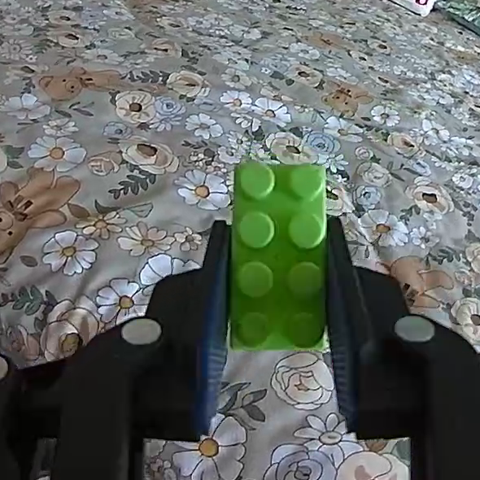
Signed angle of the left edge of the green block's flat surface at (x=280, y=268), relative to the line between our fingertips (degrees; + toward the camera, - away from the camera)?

3

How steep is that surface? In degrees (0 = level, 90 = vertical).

46°

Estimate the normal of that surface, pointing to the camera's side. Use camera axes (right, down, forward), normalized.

x=-0.02, y=-0.02, z=-1.00

